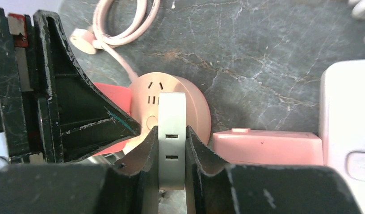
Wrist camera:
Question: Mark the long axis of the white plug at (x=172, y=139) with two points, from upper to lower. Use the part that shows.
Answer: (x=172, y=92) and (x=172, y=190)

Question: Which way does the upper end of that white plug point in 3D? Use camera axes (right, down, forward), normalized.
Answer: [0.00, -1.00, 0.00]

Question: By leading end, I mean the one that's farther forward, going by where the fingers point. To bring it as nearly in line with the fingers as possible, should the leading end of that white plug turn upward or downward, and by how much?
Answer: Turn it down by 39 degrees.

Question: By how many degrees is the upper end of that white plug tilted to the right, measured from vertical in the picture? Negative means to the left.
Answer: 0

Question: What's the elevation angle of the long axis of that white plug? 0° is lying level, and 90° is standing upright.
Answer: 3 degrees.

